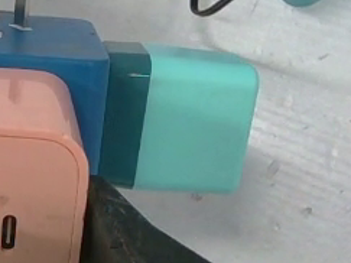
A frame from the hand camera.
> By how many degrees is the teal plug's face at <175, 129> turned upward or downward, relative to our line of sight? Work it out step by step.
Normal (right, down, forward): x=0.25, y=0.31, z=-0.92
Result: 18° down
